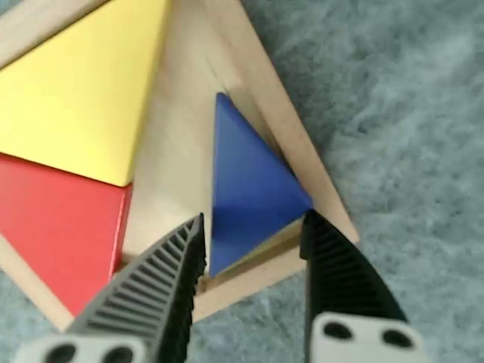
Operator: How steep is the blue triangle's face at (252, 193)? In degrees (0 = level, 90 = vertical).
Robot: 2°.
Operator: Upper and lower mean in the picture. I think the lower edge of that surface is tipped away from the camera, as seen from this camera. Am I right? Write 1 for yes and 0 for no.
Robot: 1
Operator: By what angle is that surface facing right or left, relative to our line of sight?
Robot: 0°.
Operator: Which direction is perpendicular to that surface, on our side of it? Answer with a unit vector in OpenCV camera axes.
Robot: [-0.03, 0.38, -0.93]
